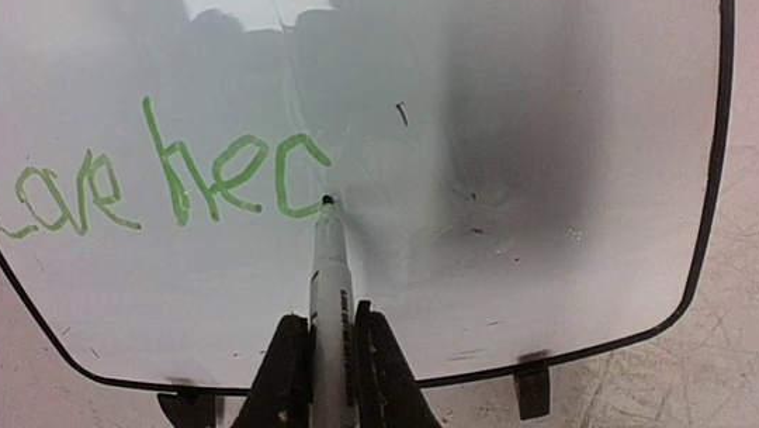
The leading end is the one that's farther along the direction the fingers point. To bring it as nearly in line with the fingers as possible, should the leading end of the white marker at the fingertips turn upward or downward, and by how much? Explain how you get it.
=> Ends: upper (330, 196); lower (334, 427)
Axis, lower to upper (right, down, forward): (-0.10, -0.39, 0.91)
Fingers: (-0.09, -0.65, 0.75)
Result: Turn it upward by 18 deg.
